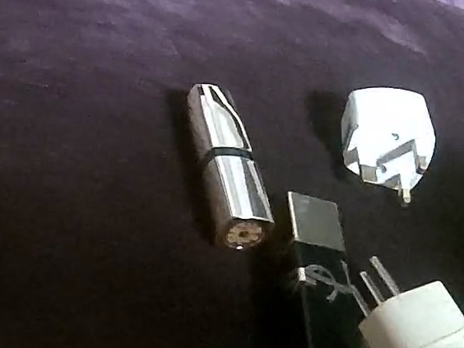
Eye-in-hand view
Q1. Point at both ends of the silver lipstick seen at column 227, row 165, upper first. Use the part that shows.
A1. column 200, row 83 and column 251, row 248

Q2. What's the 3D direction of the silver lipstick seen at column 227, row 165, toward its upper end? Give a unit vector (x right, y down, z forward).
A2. [-0.21, -0.73, 0.64]

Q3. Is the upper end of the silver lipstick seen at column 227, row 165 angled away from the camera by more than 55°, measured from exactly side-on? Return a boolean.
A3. False

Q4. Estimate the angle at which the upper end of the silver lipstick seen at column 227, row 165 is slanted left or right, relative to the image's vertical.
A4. 17° left

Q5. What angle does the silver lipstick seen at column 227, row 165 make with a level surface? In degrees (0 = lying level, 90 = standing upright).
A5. 1°

